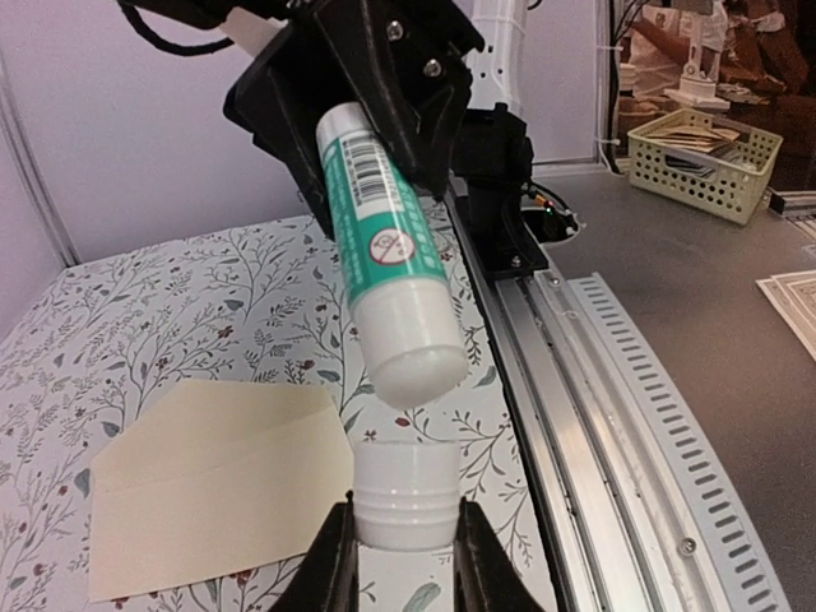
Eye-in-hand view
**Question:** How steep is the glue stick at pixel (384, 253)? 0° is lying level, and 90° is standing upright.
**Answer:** 25 deg.

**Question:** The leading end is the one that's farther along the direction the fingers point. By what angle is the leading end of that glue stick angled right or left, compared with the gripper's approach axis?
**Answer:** Left by 18 deg.

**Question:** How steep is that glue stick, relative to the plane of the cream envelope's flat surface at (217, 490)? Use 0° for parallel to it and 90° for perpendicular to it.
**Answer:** 25 deg.

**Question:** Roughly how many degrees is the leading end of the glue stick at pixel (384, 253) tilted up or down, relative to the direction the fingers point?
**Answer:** Up by 35 deg.

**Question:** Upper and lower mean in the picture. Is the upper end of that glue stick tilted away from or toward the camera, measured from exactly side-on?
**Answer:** Away.

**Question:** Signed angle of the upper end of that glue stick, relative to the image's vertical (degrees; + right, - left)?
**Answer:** -16

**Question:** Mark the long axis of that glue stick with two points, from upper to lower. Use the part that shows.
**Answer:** (341, 104) and (428, 402)

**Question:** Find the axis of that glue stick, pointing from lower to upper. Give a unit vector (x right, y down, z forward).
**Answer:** (-0.26, -0.85, 0.46)

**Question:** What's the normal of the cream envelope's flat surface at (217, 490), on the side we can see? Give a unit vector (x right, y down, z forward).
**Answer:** (-0.12, -0.79, -0.60)

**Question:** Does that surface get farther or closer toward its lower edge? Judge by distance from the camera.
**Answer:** Closer.

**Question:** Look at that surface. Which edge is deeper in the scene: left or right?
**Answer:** Left.

